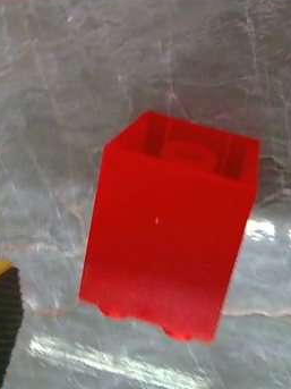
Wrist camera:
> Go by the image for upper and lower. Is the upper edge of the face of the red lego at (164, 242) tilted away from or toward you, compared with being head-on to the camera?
Toward
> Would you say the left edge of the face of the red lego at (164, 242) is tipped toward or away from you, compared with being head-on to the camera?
Away
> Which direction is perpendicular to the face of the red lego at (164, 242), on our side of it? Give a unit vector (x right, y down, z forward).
(-0.27, 0.39, -0.88)
